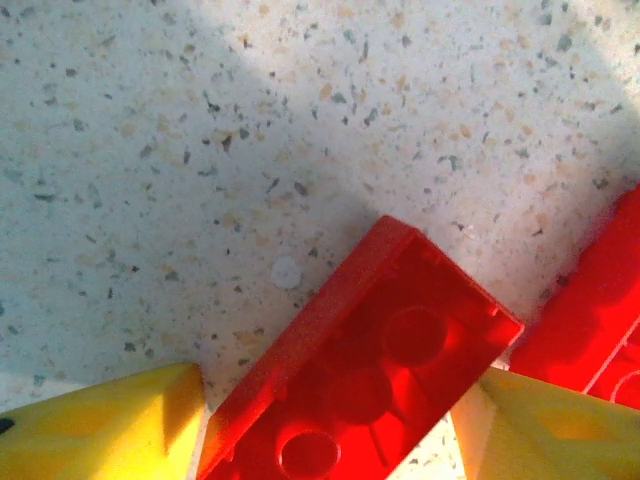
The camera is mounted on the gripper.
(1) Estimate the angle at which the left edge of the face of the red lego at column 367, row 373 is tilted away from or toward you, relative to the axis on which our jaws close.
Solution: 7° toward me
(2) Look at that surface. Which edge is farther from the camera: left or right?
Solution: the right edge
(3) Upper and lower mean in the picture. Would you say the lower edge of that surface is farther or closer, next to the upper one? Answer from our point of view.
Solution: farther
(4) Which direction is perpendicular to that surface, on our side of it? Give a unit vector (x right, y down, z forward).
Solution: [0.10, 0.21, -0.97]
